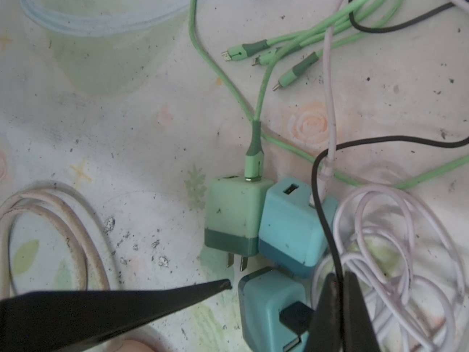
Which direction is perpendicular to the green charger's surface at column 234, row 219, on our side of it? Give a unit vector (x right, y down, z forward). x=-0.61, y=0.09, z=-0.79
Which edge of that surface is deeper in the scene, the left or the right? the left edge
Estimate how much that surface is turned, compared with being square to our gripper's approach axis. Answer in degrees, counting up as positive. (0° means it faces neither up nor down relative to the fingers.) 27
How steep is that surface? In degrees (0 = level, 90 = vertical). 1°
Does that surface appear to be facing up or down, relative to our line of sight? down
